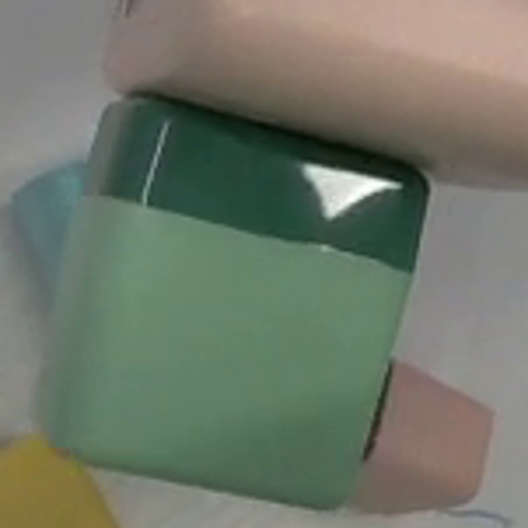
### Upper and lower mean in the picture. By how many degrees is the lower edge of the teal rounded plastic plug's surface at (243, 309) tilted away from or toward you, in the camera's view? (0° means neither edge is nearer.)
Away by 9 degrees.

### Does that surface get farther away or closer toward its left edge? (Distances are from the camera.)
Closer.

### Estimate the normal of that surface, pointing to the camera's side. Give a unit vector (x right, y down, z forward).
x=0.19, y=0.12, z=-0.97

